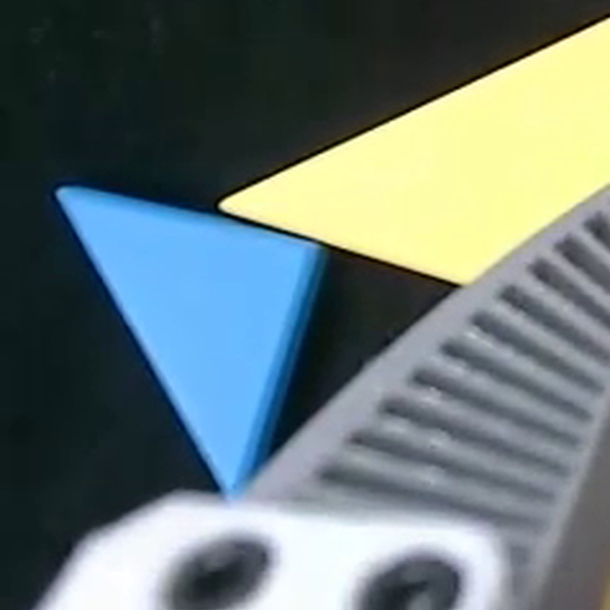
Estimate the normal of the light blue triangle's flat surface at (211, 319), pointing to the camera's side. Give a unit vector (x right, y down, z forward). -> (-0.25, 0.11, -0.96)
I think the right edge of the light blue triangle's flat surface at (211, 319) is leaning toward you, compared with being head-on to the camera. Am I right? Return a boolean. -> True
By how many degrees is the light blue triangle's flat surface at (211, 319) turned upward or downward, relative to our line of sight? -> 7 deg downward.
